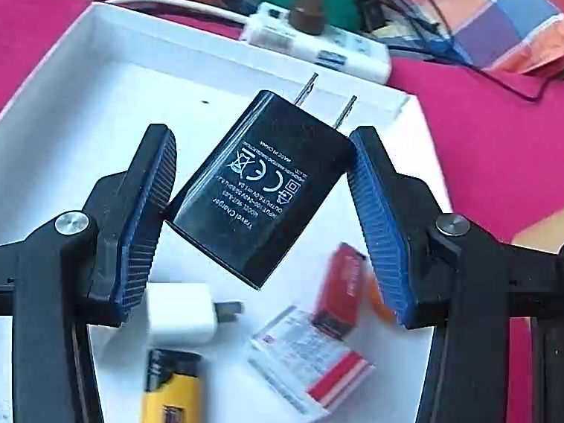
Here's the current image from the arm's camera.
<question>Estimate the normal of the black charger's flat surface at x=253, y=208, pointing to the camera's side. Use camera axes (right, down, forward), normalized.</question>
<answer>(0.14, -0.05, -0.99)</answer>
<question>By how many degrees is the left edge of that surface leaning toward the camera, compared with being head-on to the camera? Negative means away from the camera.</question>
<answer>4</answer>
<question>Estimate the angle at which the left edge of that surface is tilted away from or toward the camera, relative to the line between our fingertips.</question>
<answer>4° toward.</answer>
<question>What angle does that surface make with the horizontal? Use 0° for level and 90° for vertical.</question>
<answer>33°.</answer>
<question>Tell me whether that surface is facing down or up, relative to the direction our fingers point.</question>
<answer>Up.</answer>
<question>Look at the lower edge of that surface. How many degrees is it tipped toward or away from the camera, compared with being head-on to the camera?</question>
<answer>3° toward.</answer>
